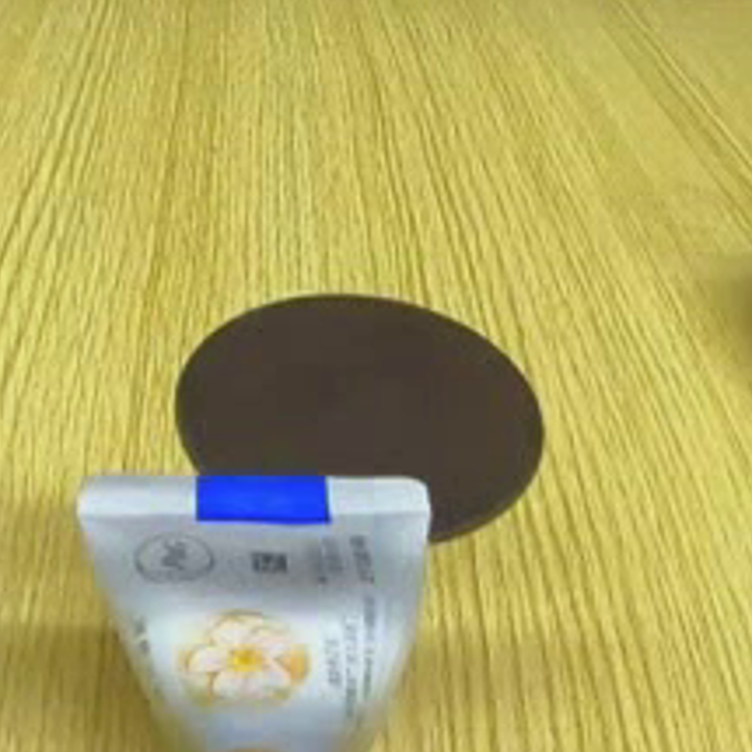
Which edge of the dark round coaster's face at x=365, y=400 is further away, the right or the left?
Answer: Right
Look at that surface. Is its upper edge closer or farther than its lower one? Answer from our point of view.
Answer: Farther
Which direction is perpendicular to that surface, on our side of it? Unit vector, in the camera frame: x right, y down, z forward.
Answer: x=0.13, y=-0.74, z=-0.66
